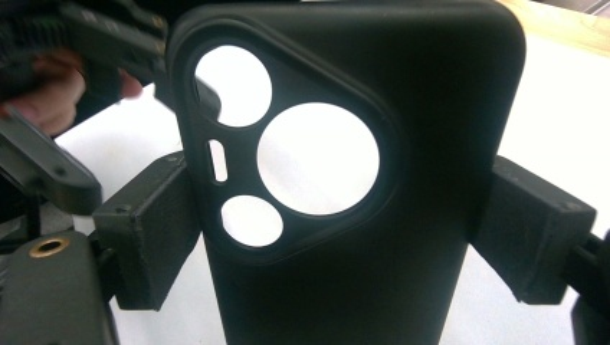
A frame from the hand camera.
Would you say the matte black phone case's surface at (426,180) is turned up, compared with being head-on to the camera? no
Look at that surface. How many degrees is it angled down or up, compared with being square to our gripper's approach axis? 5° down
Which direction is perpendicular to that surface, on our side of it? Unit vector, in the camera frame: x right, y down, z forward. (-0.04, 0.40, -0.92)
